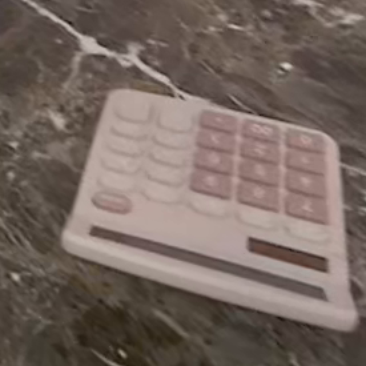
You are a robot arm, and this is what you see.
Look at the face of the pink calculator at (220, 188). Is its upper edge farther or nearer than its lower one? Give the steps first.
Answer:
Normal (right, down, forward): x=0.16, y=-0.78, z=-0.60
Result: Farther
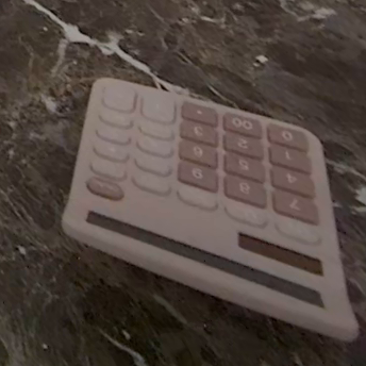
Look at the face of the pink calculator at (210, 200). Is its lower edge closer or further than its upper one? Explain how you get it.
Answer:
Normal (right, down, forward): x=0.15, y=-0.75, z=-0.64
Result: Closer
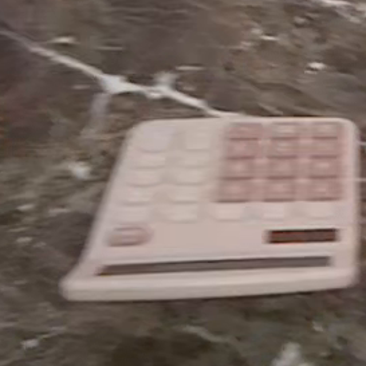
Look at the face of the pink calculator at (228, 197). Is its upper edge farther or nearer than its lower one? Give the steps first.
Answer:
Normal (right, down, forward): x=-0.09, y=-0.81, z=-0.57
Result: Farther
